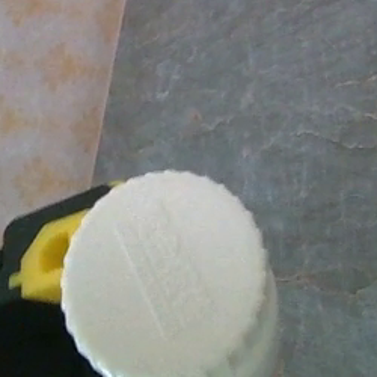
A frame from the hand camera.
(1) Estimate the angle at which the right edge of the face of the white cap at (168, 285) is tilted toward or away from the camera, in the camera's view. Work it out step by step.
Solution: Normal (right, down, forward): [-0.12, -0.38, -0.92]
Result: Toward by 9°.
